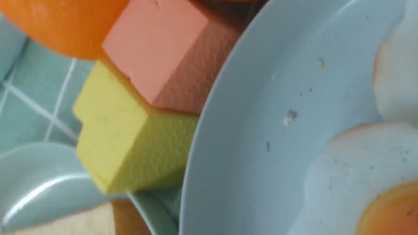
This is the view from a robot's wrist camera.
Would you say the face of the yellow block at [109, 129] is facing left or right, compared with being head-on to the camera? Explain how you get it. Normal (right, down, forward): [-0.69, -0.02, -0.73]
Result: left
